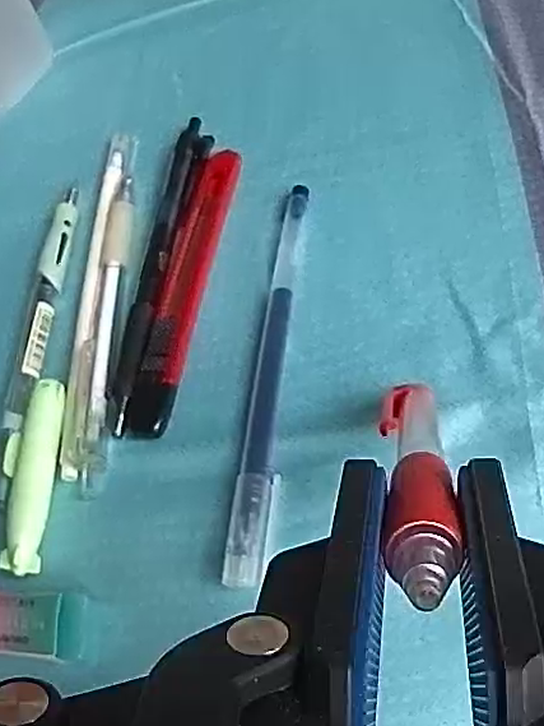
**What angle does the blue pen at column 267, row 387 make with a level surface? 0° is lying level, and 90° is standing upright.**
2 degrees.

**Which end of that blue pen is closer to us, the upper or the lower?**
The lower end.

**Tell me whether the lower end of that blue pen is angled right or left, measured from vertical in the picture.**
Left.

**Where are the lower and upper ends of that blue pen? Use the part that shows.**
column 241, row 589 and column 298, row 185

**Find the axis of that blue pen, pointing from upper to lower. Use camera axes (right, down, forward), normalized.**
[-0.13, 0.85, -0.52]

